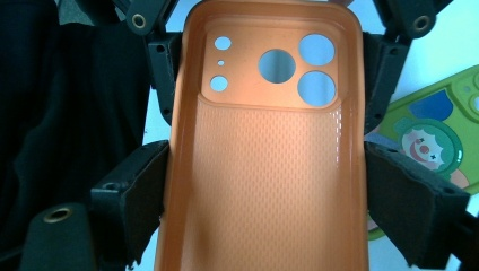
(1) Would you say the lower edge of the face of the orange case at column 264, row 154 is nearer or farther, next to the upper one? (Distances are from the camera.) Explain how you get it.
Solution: Normal (right, down, forward): (-0.02, -0.23, -0.97)
Result: Nearer.
